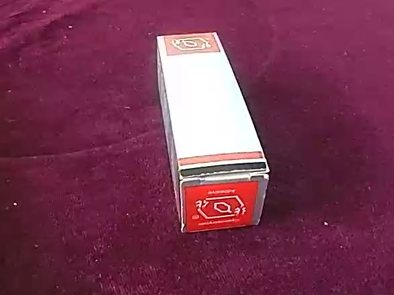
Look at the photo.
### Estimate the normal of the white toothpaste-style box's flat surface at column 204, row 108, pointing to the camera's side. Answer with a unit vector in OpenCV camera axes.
[-0.02, -0.74, -0.67]

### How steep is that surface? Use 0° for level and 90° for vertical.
1°

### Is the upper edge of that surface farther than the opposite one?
yes

